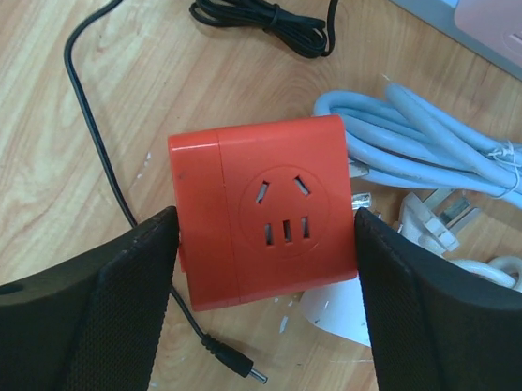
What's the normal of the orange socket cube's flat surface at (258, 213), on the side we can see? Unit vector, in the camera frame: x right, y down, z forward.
x=0.12, y=0.19, z=-0.97
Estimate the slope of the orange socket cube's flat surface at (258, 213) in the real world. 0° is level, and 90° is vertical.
5 deg
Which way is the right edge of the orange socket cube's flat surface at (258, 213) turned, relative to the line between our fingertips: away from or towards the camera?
away from the camera
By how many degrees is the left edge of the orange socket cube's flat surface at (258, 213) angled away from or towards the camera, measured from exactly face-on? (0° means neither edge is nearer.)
towards the camera by 7 deg
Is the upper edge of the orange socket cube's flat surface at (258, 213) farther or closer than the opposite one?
closer
